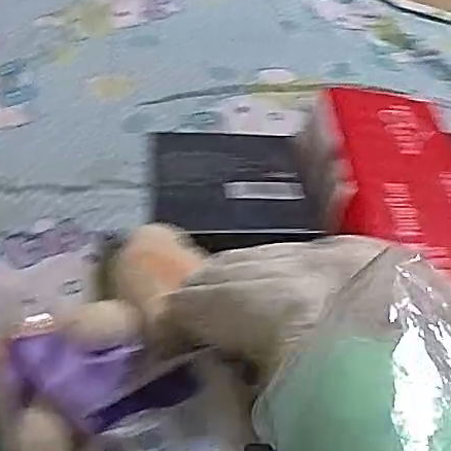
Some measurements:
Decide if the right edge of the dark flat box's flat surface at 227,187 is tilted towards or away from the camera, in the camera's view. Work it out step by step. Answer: Normal (right, down, forward): (0.11, -0.73, -0.68)
Result: Away
